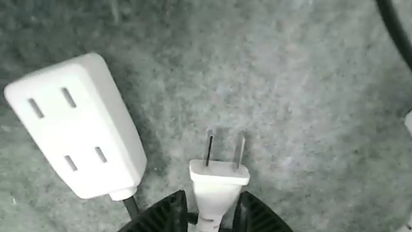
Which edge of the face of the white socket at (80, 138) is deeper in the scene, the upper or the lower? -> Lower.
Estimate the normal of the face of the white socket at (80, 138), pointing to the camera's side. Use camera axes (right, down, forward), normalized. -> [-0.01, 0.38, -0.93]
